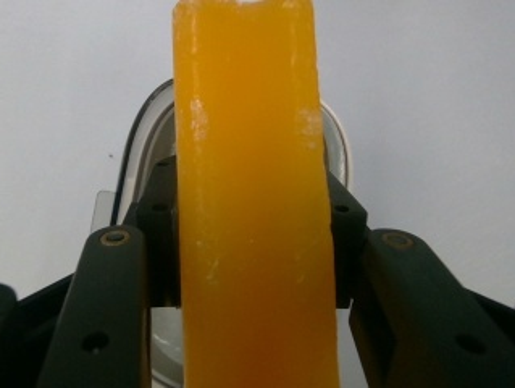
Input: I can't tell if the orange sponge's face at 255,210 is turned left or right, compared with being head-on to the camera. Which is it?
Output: Right
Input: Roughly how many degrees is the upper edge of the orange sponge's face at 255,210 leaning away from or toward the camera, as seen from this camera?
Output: 2 degrees away
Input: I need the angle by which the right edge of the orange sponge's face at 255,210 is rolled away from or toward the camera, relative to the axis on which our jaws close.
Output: 2 degrees away
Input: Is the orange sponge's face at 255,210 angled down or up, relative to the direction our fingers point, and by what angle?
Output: 22 degrees up
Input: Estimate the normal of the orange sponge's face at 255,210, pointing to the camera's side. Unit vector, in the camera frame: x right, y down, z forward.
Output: x=0.16, y=-0.09, z=-0.98
